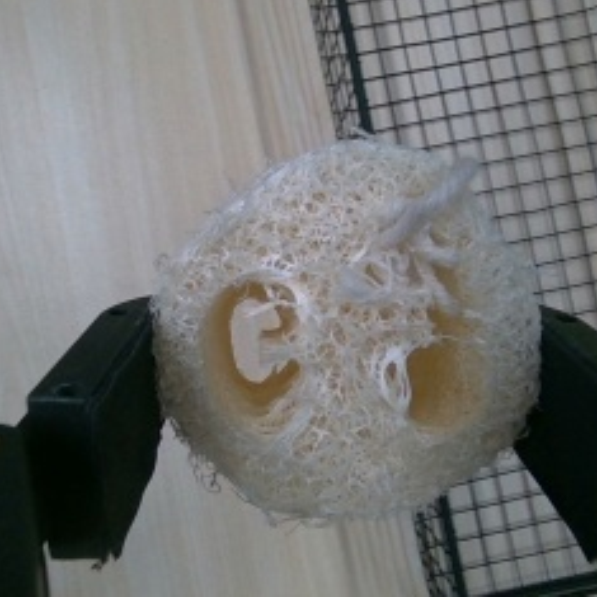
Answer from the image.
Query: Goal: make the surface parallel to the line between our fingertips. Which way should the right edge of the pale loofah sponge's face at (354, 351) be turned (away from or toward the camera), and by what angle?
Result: 0°
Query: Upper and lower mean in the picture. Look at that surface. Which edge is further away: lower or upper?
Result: lower
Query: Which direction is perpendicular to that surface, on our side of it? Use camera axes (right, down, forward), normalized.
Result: [0.03, 0.13, -0.99]
